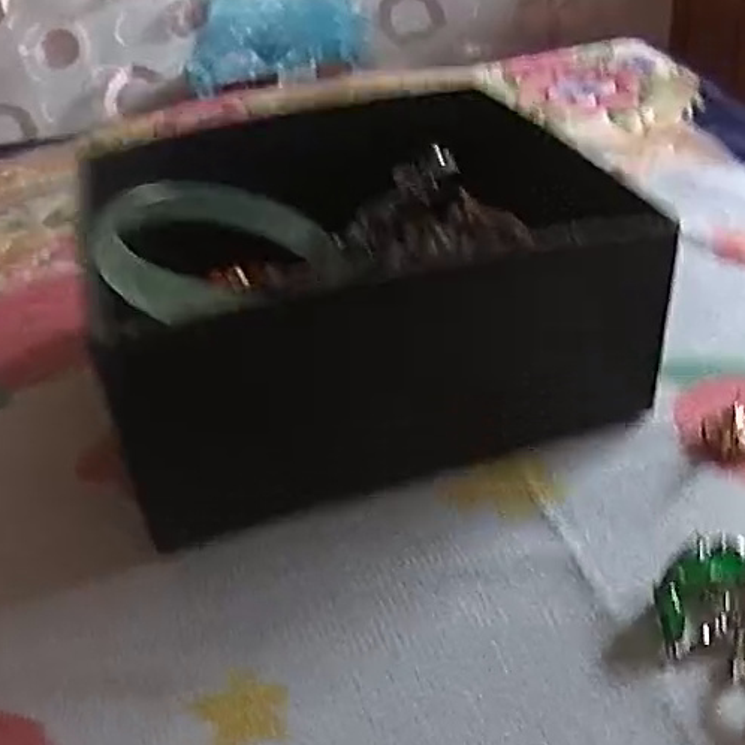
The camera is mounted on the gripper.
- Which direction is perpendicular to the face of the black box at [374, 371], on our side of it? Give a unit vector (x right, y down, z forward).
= (0.31, 0.50, -0.81)
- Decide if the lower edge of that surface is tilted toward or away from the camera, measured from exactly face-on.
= away
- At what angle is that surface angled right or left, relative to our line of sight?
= right by 21 deg
